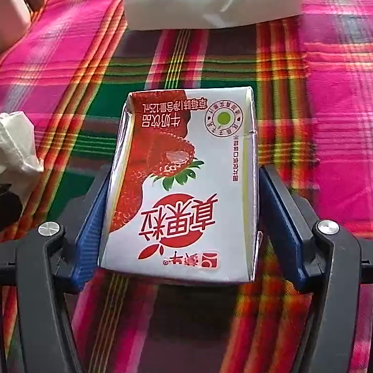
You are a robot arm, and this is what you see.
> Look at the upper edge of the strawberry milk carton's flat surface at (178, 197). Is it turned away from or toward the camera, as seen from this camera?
away
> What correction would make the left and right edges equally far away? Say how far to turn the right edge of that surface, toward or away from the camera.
turn it away from the camera by 14 degrees
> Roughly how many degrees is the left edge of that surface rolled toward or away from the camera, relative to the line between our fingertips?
away by 13 degrees
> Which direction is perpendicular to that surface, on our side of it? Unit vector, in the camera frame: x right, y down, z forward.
[-0.21, -0.32, -0.92]
